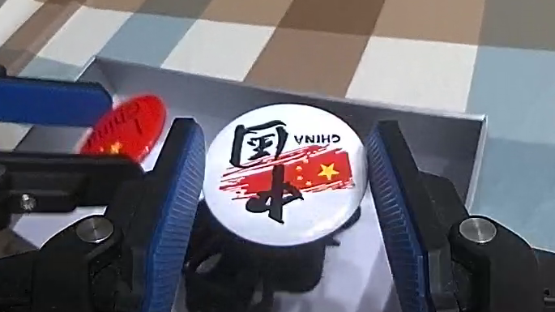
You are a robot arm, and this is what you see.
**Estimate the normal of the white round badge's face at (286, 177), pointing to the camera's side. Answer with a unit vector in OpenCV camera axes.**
(-0.05, -0.52, -0.85)

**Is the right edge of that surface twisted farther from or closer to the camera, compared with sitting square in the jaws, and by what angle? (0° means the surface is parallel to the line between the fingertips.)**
Closer to the camera by 2 deg.

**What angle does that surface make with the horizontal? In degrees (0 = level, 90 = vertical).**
13 deg.

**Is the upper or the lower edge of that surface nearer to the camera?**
The lower edge.

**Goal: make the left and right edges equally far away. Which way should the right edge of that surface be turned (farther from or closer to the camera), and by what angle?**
Turn it farther from the camera by 2 deg.

